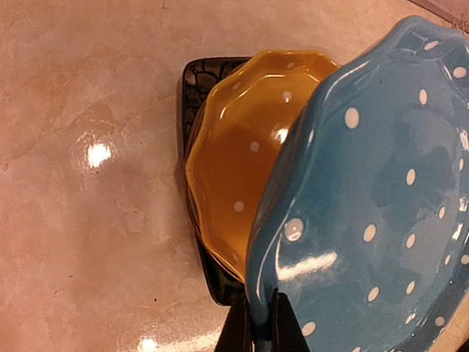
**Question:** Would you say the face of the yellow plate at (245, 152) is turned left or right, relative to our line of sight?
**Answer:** Right.

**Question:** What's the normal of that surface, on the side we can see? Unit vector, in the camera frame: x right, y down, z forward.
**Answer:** (0.43, 0.03, -0.90)

